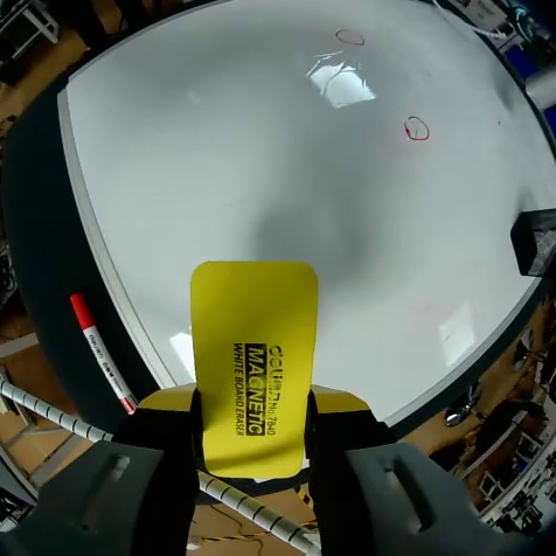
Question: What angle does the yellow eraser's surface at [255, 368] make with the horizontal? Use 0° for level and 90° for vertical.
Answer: 5°.

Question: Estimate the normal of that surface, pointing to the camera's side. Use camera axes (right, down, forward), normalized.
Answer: (0.08, 0.00, -1.00)

